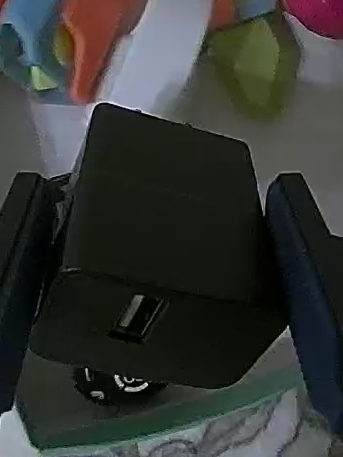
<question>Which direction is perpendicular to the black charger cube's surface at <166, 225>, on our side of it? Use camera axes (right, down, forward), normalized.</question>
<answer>[0.28, -0.55, -0.79]</answer>
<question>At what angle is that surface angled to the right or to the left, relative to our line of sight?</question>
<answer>20 degrees to the right</answer>
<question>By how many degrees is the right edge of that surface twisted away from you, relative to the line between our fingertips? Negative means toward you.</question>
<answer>15</answer>
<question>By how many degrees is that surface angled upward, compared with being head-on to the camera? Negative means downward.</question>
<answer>35</answer>
